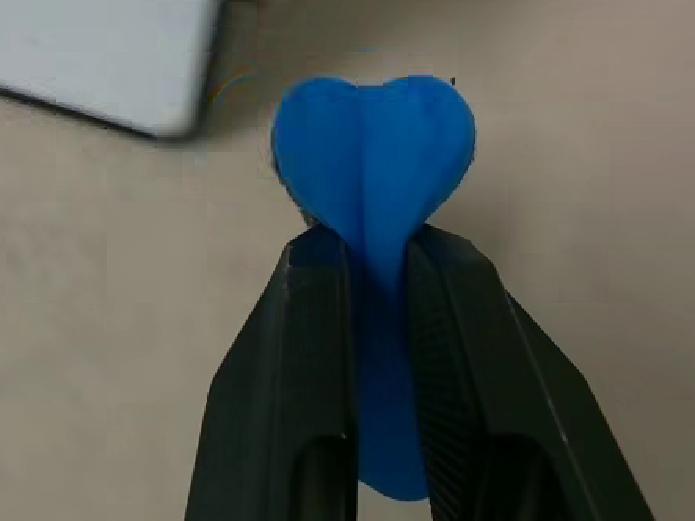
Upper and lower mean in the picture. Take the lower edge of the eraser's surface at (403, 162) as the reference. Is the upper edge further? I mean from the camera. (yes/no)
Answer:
yes
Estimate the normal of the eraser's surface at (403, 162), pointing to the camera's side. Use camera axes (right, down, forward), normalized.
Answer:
(-0.10, -0.19, -0.98)
